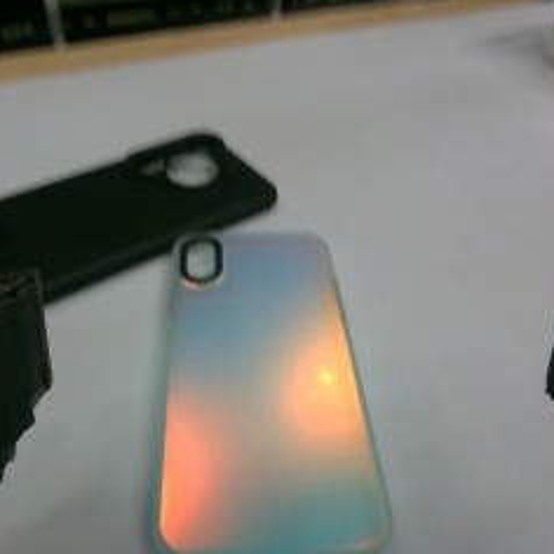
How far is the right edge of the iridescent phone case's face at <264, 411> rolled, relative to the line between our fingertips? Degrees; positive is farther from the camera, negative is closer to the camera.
3
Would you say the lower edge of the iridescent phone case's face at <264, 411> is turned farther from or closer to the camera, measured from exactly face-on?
Closer.
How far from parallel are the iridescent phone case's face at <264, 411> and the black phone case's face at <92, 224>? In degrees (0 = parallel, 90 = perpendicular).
2 degrees.
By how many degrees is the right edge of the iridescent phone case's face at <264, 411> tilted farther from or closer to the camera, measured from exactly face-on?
5 degrees farther.
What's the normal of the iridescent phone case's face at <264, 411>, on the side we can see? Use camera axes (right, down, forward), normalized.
x=0.09, y=-0.70, z=-0.71
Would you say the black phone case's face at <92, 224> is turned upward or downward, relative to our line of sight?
Up.
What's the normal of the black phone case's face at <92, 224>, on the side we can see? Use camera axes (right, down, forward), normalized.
x=0.11, y=-0.67, z=-0.73
